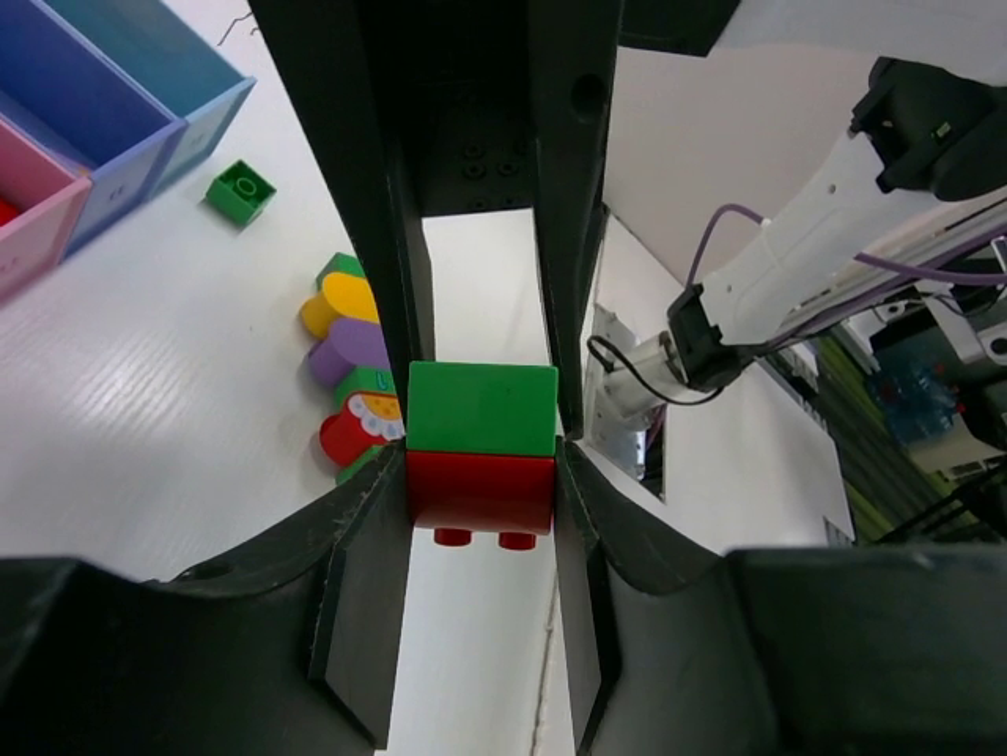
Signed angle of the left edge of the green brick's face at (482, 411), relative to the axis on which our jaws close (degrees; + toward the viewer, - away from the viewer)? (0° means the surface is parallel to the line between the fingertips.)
-3
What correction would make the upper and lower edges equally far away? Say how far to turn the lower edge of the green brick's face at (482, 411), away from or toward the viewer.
0 degrees.
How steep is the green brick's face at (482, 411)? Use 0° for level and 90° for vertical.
53 degrees.
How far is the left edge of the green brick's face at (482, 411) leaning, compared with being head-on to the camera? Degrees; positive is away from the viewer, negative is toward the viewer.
5
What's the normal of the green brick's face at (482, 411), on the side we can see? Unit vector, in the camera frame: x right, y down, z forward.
x=-0.06, y=-0.05, z=-1.00
